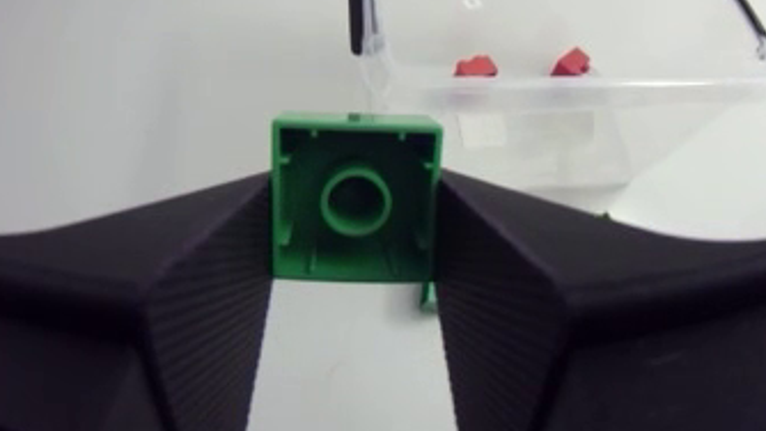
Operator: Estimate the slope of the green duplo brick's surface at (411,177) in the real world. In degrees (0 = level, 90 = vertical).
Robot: 40°
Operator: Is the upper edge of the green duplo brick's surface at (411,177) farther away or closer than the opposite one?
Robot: closer
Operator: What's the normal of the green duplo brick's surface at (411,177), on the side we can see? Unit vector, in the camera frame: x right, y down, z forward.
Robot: (0.05, 0.30, -0.95)
